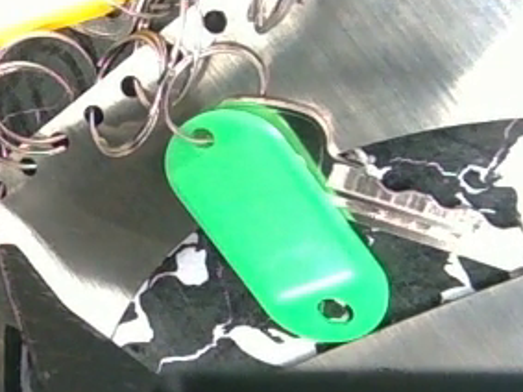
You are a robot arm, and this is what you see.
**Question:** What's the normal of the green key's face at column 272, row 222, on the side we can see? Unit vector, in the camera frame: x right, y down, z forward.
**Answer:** x=-0.23, y=0.38, z=-0.89

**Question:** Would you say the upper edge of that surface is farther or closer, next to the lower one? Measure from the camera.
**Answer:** closer

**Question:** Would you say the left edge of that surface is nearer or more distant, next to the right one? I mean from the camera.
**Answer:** more distant

